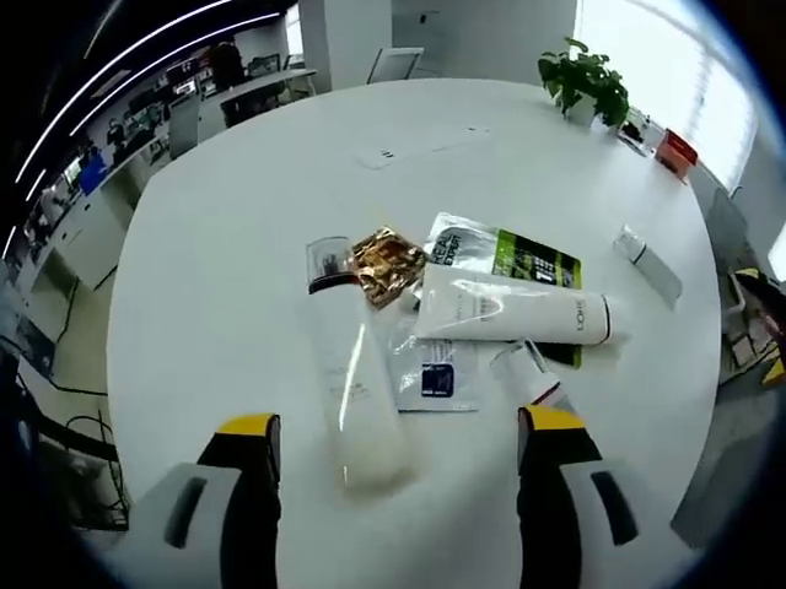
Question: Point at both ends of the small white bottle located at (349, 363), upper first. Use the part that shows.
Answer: (324, 238) and (384, 484)

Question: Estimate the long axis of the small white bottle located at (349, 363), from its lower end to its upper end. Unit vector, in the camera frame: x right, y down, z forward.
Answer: (-0.28, -0.83, 0.48)

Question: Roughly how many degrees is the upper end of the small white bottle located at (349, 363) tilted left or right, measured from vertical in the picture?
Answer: left by 14°

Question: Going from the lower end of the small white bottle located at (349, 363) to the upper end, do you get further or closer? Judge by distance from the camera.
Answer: further

